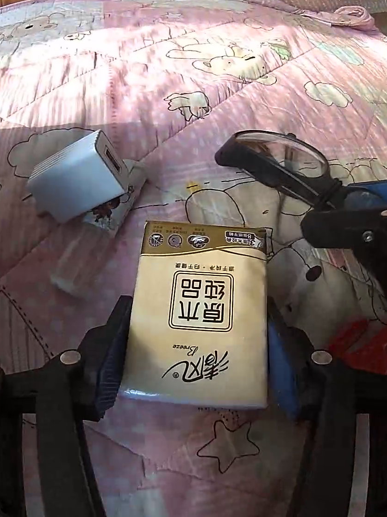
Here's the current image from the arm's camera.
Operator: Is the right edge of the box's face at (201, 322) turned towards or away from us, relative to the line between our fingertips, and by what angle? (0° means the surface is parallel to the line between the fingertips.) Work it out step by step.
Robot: Normal (right, down, forward): (-0.02, -0.41, -0.91)
Line between the fingertips: (1.00, 0.01, 0.01)
Result: 2° towards
